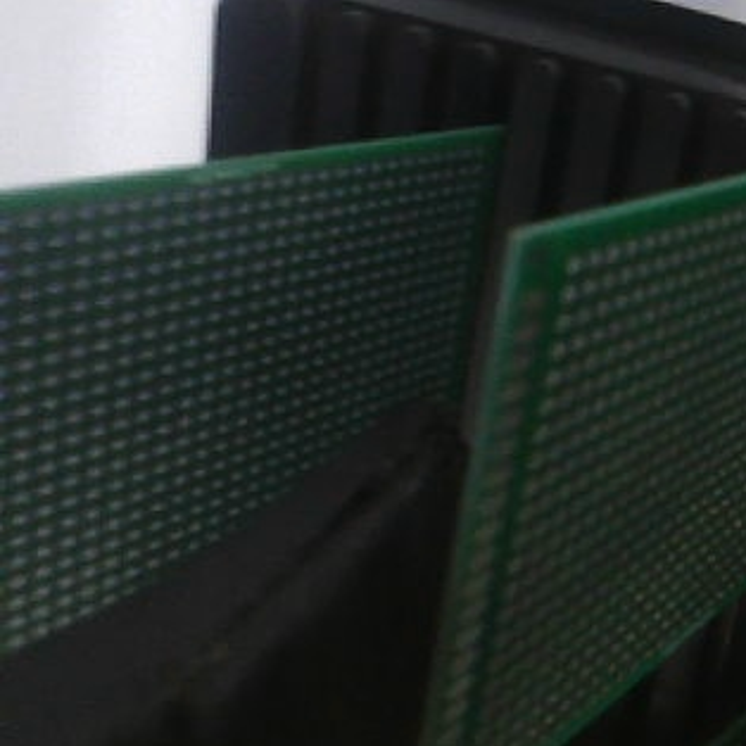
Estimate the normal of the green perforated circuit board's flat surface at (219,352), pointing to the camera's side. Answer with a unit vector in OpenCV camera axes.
(0.64, 0.39, -0.66)
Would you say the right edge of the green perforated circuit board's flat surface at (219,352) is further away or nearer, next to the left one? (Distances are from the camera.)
Further away.
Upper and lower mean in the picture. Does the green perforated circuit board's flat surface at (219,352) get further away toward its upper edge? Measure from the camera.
No.
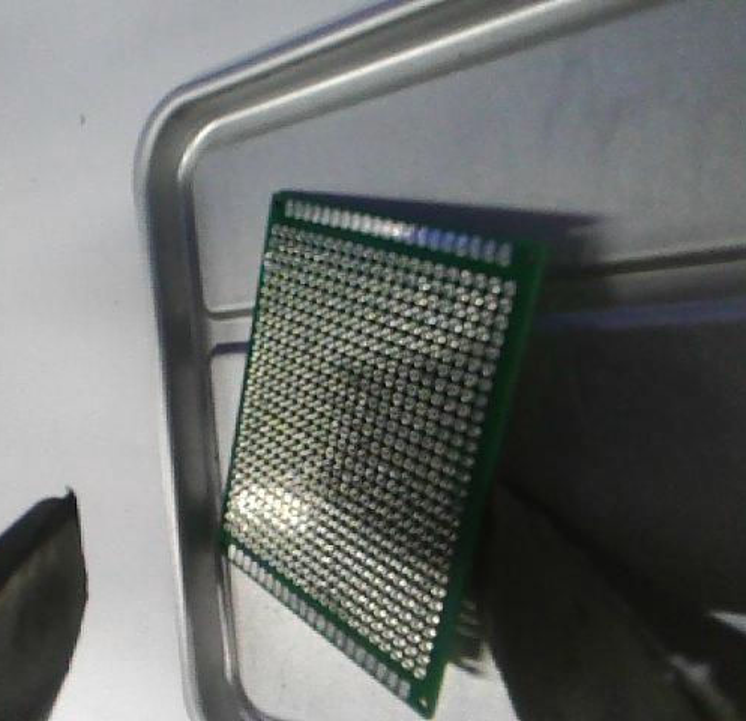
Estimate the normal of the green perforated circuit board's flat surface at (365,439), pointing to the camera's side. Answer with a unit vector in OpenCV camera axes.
(-0.62, 0.03, -0.78)
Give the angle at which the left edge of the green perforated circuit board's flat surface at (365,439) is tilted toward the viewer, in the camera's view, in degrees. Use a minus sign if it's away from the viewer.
-39
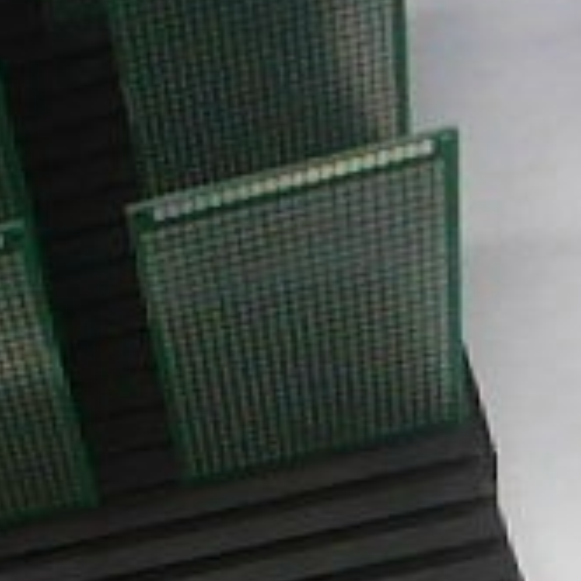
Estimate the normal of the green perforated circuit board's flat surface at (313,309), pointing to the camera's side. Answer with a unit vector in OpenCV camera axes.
(0.24, 0.65, -0.72)
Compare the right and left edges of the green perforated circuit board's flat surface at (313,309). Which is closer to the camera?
Left.
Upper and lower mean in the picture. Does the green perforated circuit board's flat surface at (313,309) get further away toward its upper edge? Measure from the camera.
No.
